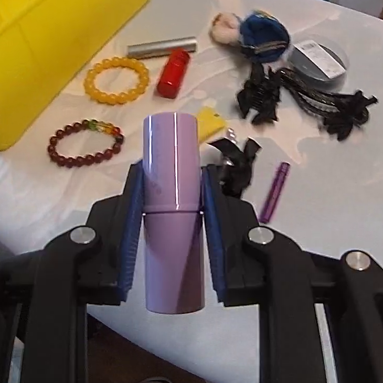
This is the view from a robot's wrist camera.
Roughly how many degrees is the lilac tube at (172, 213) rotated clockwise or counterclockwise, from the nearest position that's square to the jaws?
0 deg.

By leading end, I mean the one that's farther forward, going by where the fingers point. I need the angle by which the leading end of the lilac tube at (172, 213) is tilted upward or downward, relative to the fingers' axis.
Upward by 58 deg.

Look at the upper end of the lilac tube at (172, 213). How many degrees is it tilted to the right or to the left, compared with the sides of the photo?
0 deg.

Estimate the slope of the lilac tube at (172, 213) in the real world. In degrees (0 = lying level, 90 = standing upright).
23 deg.

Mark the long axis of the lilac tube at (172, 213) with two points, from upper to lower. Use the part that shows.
(172, 112) and (172, 313)

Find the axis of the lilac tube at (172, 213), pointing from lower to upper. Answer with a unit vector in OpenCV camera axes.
[-0.01, -1.00, 0.00]

